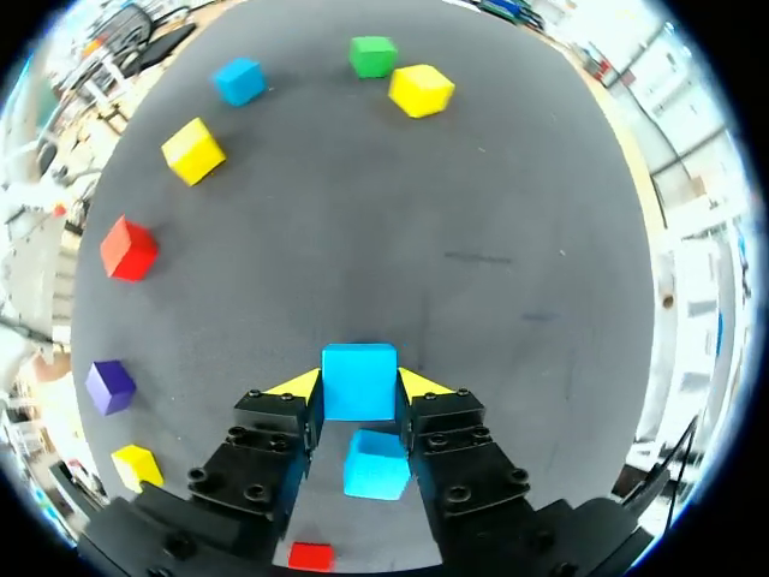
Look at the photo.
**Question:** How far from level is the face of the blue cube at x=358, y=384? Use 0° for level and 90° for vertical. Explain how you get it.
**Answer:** Normal (right, down, forward): (0.11, -0.05, -0.99)
Up: (0.13, -0.11, -0.99)
Result: 4 degrees

